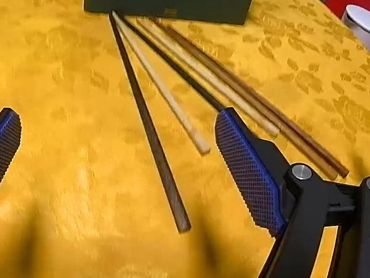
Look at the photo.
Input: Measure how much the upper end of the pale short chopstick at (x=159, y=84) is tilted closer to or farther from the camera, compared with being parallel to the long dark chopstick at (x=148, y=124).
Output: closer by 5°
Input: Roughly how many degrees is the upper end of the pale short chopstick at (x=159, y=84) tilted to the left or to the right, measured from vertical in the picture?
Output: left by 34°
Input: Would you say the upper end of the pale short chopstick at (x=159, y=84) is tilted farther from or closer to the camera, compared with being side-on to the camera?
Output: farther
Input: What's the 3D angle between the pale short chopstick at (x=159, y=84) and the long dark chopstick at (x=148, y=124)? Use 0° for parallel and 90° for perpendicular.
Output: 9°
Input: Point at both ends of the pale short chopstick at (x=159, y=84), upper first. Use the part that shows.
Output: (x=112, y=13) and (x=206, y=154)
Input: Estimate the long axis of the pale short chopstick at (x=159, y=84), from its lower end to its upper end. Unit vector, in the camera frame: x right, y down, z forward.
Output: x=-0.49, y=-0.76, z=0.43
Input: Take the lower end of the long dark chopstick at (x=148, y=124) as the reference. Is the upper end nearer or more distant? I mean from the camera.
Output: more distant
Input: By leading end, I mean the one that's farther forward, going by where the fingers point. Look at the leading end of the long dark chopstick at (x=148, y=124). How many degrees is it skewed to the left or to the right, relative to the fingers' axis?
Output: left by 11°
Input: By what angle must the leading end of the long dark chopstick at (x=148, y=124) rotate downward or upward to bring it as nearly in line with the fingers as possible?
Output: turn it down by 20°
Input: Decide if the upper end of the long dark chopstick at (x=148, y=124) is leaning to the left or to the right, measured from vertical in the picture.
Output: left
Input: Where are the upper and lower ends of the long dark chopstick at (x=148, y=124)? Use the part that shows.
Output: (x=109, y=14) and (x=185, y=232)
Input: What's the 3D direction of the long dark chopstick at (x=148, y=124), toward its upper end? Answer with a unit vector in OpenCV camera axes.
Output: x=-0.35, y=-0.80, z=0.49
